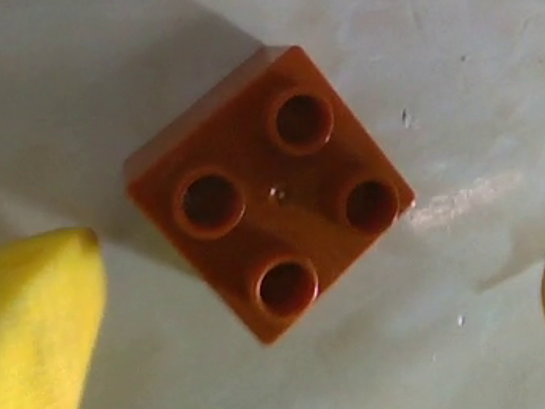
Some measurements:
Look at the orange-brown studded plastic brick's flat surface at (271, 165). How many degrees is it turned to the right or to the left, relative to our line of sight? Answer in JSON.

{"direction": "right", "degrees": 13}

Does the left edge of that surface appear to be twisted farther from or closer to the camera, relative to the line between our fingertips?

Closer.

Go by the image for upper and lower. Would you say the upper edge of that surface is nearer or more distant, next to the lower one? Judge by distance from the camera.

Nearer.

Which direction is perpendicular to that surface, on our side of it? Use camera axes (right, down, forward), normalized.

x=0.22, y=0.19, z=-0.96

